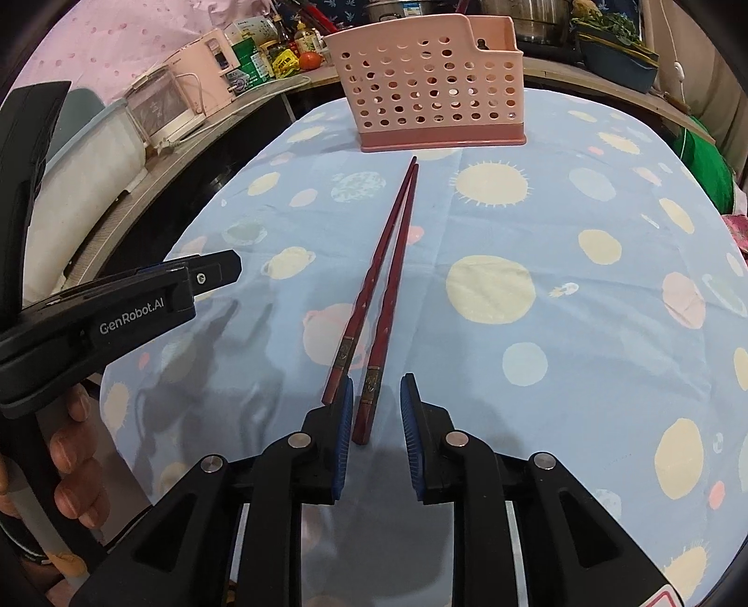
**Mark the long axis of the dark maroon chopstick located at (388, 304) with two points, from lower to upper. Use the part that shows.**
(359, 444) and (416, 163)

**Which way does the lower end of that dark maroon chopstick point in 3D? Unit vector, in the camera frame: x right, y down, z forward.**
x=-0.20, y=0.83, z=-0.53

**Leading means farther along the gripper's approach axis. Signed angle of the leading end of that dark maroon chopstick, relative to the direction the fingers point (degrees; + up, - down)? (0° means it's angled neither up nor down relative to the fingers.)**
45

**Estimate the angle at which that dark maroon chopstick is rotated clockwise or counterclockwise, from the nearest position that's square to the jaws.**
clockwise by 15 degrees

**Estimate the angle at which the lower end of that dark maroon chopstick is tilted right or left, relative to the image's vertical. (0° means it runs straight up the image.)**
left by 12 degrees

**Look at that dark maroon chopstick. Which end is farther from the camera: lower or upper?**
the upper end

